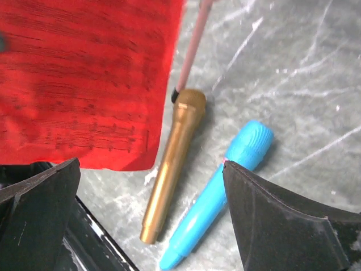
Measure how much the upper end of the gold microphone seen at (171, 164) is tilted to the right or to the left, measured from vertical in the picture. 18 deg to the right
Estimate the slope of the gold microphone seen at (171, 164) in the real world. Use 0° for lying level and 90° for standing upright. 5 deg
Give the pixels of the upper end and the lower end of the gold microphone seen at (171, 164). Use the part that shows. (195, 90) and (146, 243)
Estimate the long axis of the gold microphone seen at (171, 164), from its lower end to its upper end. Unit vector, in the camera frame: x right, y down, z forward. [0.31, -0.95, 0.06]
